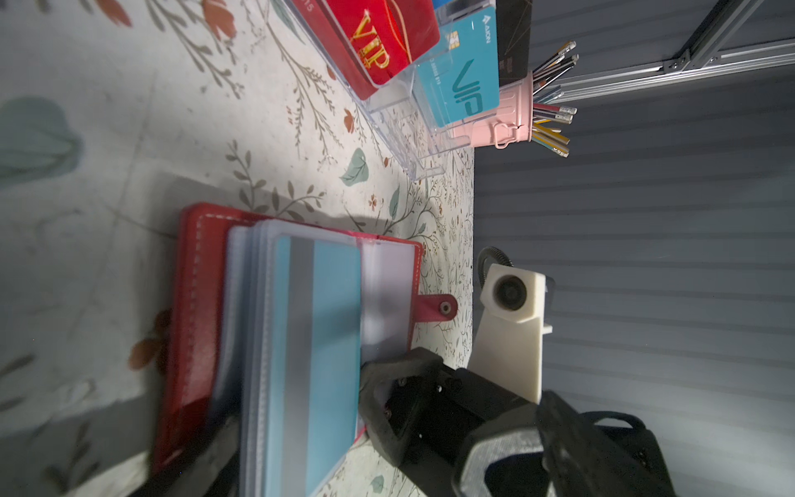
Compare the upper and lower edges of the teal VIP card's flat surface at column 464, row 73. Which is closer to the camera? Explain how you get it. Normal (right, down, forward): x=0.11, y=0.96, z=-0.26
Result: Upper.
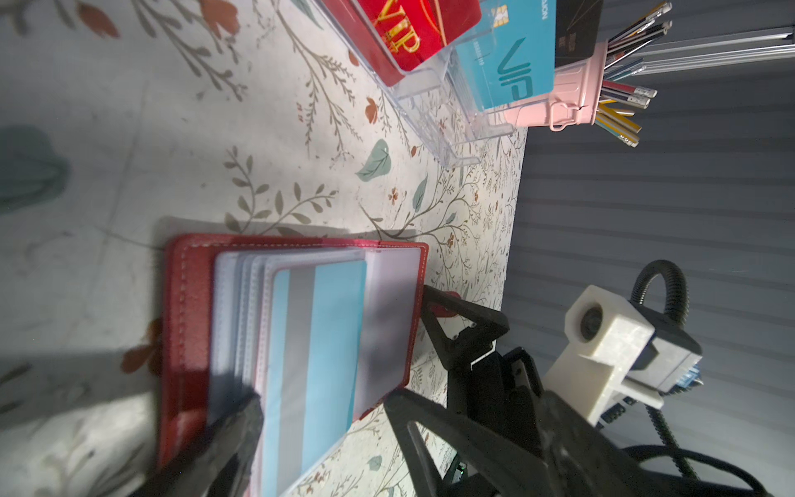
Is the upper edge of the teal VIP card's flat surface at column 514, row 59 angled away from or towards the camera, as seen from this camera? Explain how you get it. Normal (right, down, forward): x=-0.03, y=0.99, z=-0.17
Result: Towards.
